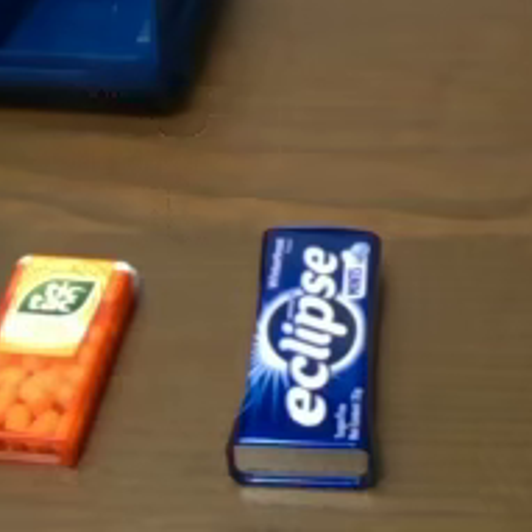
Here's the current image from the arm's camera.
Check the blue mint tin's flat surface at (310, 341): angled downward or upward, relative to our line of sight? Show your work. Normal (right, down, forward): (-0.06, -0.64, -0.76)
Result: Up.
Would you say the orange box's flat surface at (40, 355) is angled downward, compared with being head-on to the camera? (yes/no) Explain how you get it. Normal (right, down, forward): (-0.06, -0.60, -0.80)
Result: No.
